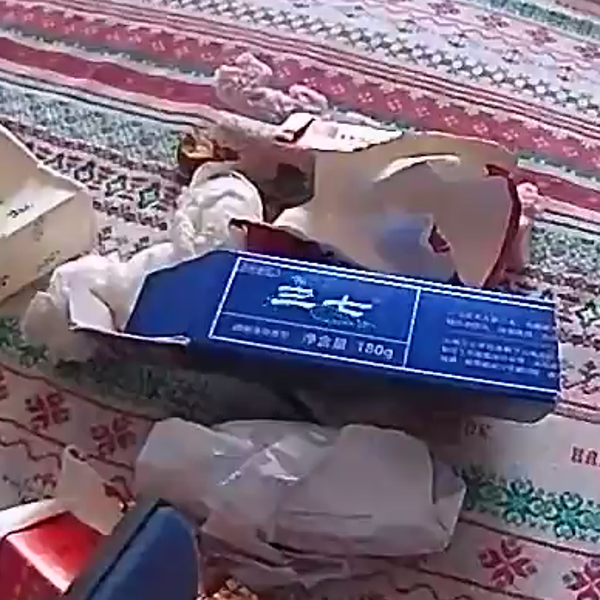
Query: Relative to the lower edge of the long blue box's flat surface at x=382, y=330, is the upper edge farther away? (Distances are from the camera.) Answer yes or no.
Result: Yes.
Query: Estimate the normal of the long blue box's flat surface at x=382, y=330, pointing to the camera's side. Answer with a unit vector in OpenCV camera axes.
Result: [-0.03, -0.66, -0.75]
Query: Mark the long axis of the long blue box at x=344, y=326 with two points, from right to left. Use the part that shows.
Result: x=567, y=359 and x=123, y=290
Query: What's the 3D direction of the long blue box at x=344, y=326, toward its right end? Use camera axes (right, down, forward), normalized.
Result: [0.97, 0.15, -0.19]
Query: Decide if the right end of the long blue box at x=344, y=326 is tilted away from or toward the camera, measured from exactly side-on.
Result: Toward the camera.
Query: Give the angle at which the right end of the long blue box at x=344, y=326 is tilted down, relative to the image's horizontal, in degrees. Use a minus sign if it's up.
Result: 9
